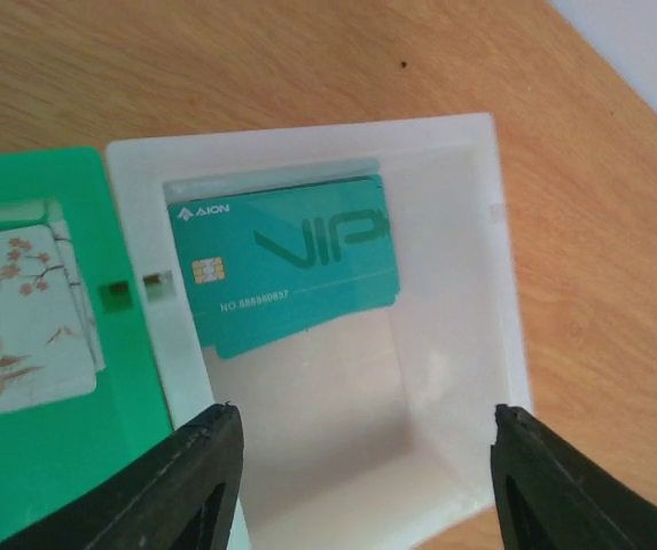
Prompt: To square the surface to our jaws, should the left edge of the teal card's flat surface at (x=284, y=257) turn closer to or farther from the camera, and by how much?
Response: Turn it 28 degrees farther from the camera

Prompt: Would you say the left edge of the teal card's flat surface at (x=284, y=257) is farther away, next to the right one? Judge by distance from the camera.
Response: No

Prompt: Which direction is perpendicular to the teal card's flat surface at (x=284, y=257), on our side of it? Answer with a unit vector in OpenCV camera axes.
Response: (0.39, 0.03, -0.92)

